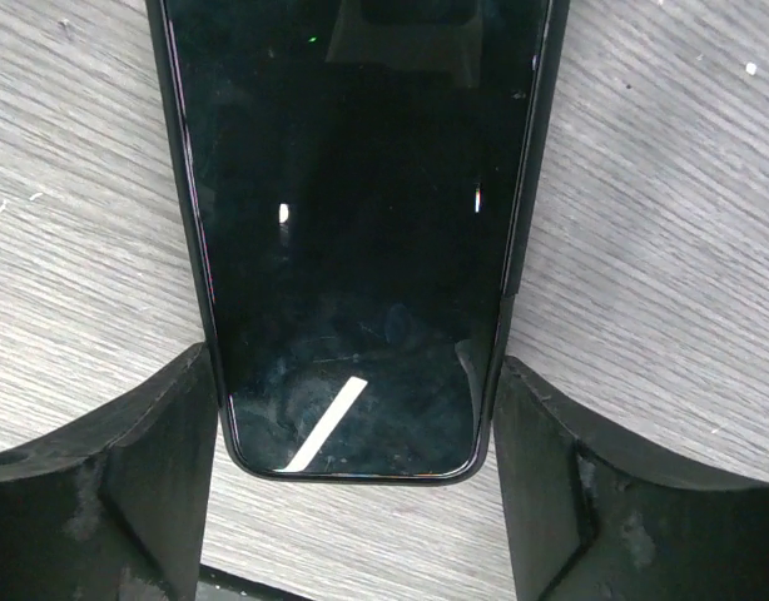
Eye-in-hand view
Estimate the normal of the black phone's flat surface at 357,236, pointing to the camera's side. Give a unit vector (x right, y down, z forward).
(0.01, 0.50, -0.86)

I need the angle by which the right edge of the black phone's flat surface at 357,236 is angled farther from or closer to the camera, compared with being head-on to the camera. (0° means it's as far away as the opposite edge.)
closer by 2°

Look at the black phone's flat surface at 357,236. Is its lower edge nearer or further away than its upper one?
further away

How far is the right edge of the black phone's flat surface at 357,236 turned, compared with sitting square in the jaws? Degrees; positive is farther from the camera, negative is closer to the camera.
-1

